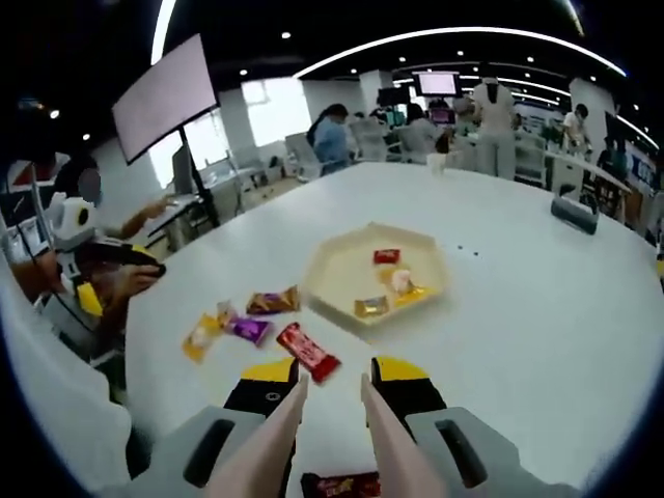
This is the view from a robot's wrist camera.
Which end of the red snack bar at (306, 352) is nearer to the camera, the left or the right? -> right
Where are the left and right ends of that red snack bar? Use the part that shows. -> (283, 329) and (330, 373)
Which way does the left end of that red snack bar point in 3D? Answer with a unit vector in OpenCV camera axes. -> [-0.69, -0.33, 0.65]
